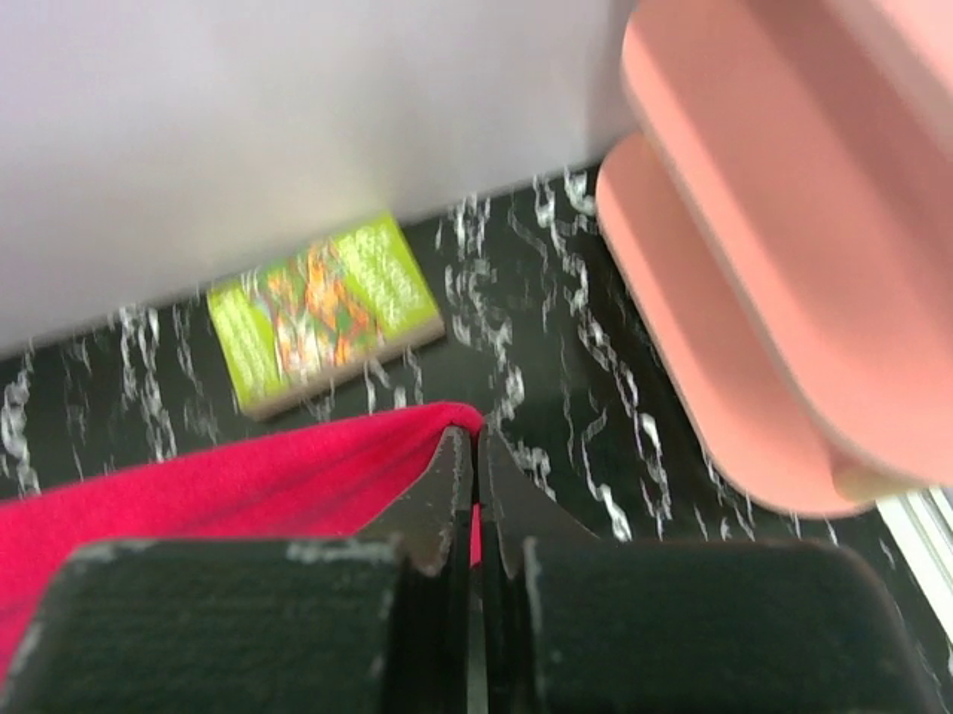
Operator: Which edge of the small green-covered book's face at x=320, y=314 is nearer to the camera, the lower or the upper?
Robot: The lower edge.
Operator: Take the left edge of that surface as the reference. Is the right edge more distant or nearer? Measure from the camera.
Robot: Nearer.
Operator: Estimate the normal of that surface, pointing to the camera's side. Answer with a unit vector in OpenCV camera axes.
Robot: [-0.10, -0.35, -0.93]
